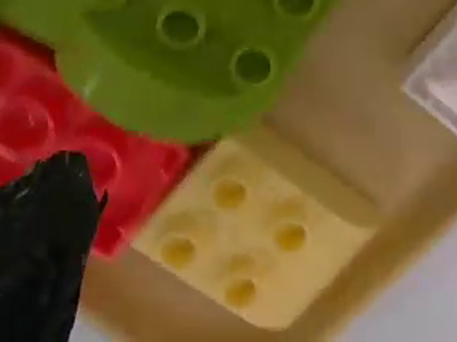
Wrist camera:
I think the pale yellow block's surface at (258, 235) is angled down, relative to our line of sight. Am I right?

yep

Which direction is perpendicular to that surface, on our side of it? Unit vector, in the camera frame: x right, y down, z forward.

x=-0.09, y=0.47, z=-0.88

